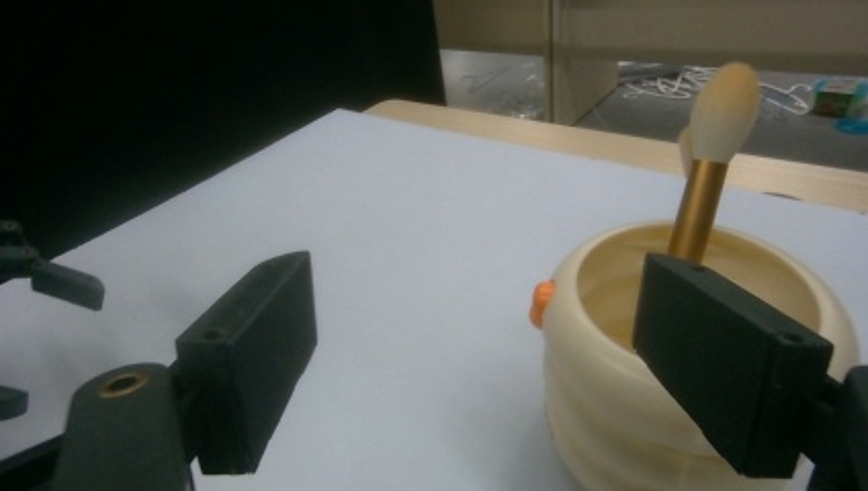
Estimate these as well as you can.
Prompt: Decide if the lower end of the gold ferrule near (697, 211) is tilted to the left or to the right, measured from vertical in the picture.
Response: to the left

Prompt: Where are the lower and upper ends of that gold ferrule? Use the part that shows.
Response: (682, 258) and (712, 161)

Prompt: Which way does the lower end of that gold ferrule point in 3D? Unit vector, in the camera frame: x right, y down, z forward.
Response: (-0.16, 0.96, 0.23)

